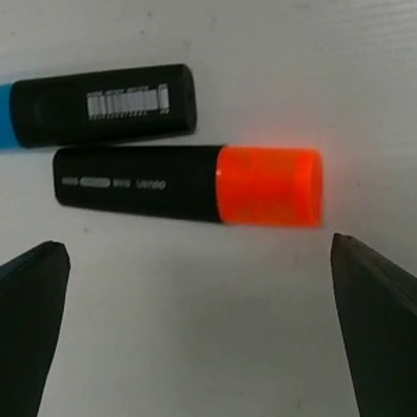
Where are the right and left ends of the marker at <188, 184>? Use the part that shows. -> <321, 192> and <52, 176>
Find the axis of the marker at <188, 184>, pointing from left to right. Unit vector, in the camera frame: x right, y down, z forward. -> x=0.90, y=0.07, z=-0.42
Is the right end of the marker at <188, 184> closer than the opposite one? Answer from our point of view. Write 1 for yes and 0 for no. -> 1
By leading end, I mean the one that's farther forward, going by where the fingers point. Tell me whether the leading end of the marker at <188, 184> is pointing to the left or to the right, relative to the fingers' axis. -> Left.
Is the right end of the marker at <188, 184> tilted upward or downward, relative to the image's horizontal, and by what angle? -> Down by 3 degrees.
